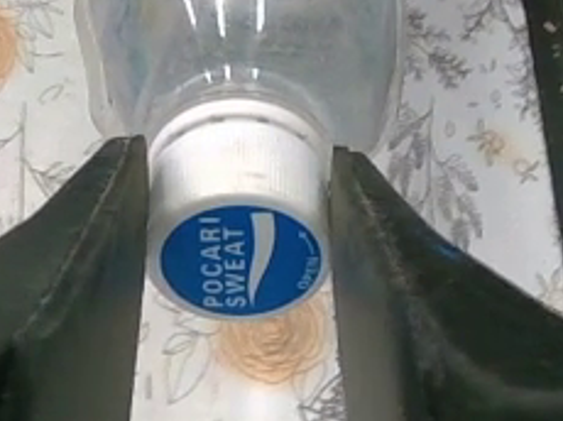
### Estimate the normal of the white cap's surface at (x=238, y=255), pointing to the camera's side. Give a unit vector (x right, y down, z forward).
[0.04, 0.59, -0.81]

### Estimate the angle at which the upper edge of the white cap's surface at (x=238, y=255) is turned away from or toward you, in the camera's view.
Toward by 39°

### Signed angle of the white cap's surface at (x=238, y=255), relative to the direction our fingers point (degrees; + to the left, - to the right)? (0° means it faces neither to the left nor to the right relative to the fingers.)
-1

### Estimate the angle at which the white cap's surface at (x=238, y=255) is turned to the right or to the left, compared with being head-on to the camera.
0°

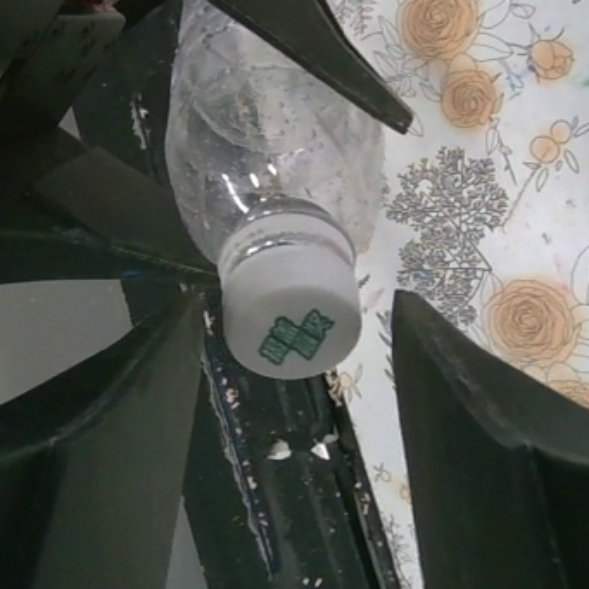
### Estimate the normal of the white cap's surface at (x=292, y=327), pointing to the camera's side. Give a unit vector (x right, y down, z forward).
[0.05, 0.63, -0.78]

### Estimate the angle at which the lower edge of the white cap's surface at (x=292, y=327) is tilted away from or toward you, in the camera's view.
Away by 42°

